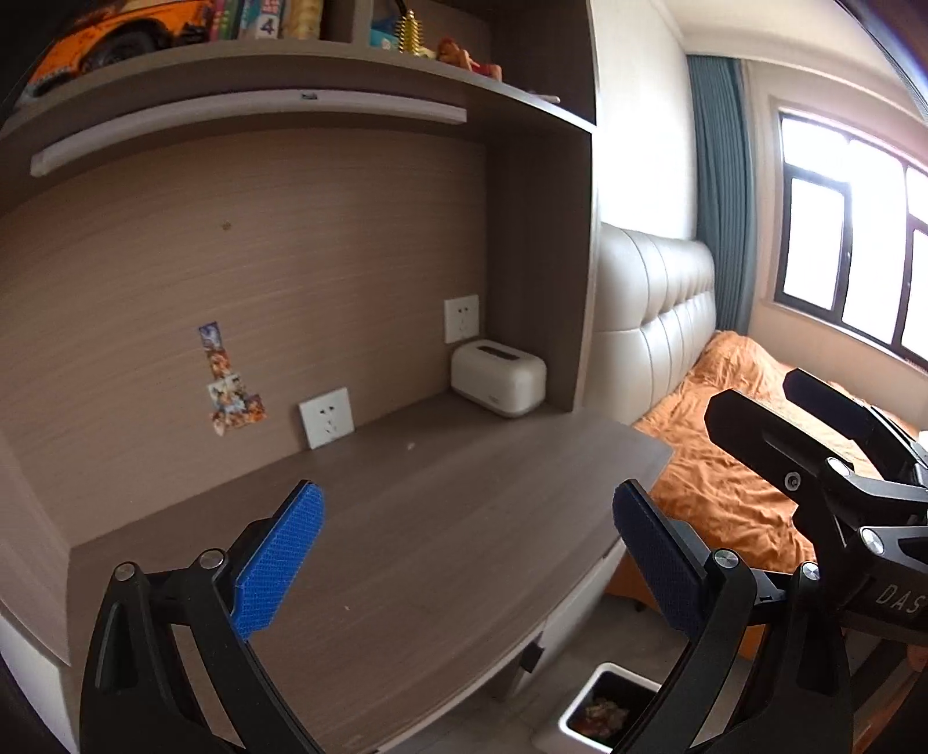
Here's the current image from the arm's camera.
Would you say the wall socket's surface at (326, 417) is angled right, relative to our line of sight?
yep

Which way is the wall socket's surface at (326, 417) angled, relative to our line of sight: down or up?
down

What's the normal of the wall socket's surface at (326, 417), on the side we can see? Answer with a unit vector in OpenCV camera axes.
(0.70, 0.29, -0.66)

